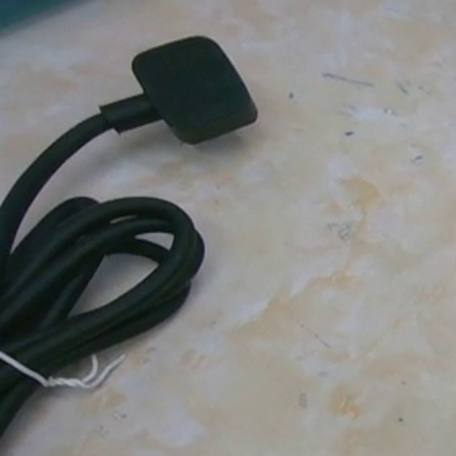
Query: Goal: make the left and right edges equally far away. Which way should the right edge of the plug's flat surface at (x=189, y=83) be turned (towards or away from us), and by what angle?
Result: turn it away from us by 10°
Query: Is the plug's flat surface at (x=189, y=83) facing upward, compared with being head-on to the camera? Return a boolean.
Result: true
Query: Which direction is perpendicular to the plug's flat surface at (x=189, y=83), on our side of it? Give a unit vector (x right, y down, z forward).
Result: [-0.15, -0.28, -0.95]
